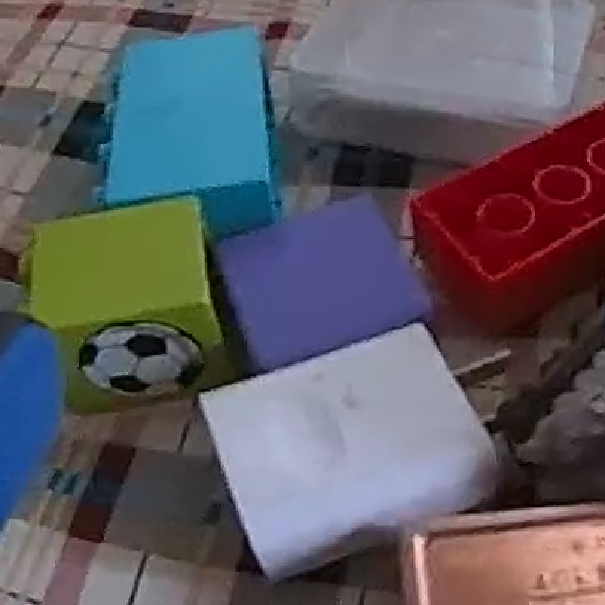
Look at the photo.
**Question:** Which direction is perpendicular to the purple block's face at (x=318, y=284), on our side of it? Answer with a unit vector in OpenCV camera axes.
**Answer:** (-0.11, -0.61, -0.78)

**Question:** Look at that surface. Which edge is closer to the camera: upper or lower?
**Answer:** the lower edge

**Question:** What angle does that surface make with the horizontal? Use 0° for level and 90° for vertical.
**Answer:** 0 deg

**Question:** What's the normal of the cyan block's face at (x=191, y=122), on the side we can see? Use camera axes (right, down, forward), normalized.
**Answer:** (-0.13, -0.62, -0.77)

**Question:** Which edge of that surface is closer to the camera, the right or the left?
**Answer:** the right edge

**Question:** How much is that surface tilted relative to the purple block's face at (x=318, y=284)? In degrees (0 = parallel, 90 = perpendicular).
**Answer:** 1 deg

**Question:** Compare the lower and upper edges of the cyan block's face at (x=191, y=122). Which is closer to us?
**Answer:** the lower edge

